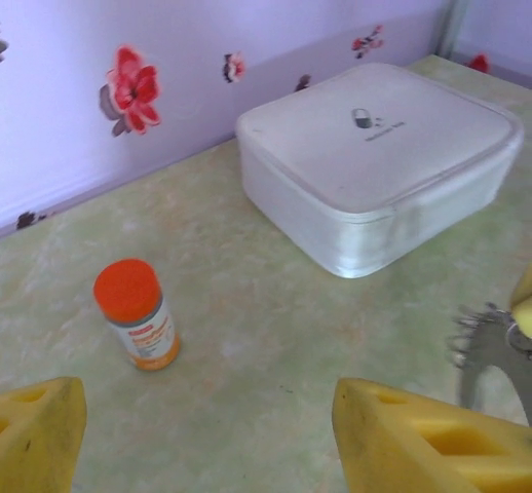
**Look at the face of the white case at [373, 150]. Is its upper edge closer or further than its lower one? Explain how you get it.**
Normal (right, down, forward): (0.00, -0.64, -0.76)
Result: further

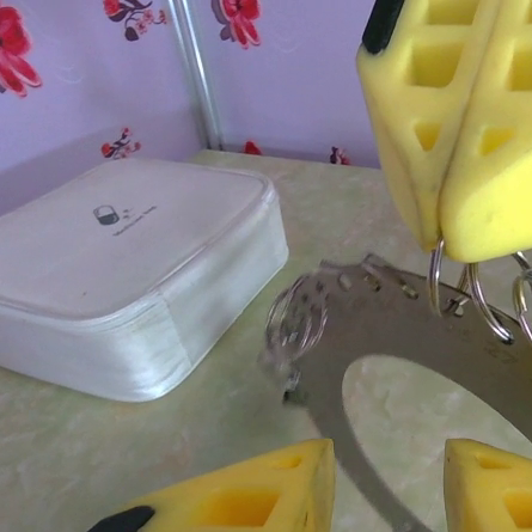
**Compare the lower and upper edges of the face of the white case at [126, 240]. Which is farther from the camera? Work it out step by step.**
Normal (right, down, forward): (-0.14, -0.81, -0.57)
Result: upper

